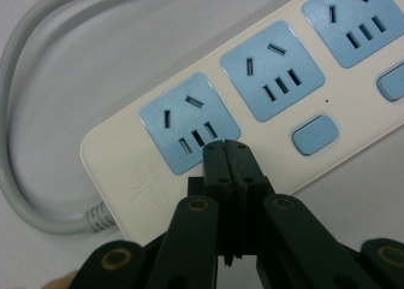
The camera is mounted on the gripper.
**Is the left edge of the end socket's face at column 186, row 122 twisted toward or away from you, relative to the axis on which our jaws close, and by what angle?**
4 deg away

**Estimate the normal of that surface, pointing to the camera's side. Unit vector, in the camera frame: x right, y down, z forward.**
x=-0.08, y=-0.06, z=-1.00

